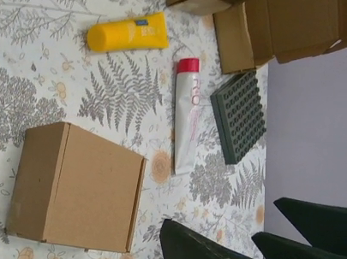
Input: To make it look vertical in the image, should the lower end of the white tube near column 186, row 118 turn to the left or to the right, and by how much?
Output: Turn it 2 deg right
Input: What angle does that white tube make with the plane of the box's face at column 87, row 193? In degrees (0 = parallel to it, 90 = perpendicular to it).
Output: 6 deg
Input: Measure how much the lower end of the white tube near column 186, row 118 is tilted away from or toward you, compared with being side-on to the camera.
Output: 2 deg away
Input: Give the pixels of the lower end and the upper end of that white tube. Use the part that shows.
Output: column 184, row 175 and column 189, row 58
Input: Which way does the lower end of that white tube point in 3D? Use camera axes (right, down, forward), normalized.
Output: (-0.01, 1.00, 0.07)
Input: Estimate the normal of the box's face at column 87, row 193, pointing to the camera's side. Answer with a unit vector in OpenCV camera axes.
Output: (0.84, -0.06, -0.54)
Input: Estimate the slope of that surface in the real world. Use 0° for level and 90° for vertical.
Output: 0 deg
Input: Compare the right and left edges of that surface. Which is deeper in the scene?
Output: Right
